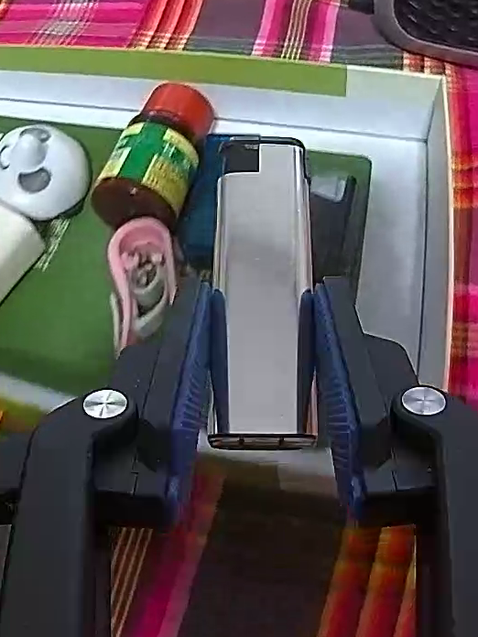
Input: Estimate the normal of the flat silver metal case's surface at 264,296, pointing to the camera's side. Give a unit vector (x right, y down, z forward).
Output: x=-0.07, y=-0.28, z=-0.96
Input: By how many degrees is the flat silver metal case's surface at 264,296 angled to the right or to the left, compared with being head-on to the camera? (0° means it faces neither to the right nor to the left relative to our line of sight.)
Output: 2 deg to the left
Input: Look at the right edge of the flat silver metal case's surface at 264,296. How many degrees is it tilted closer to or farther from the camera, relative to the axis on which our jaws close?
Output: 3 deg closer to the camera
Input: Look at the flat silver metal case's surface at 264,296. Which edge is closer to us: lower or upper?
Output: The lower edge
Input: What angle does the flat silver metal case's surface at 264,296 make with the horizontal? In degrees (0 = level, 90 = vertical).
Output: 11 deg
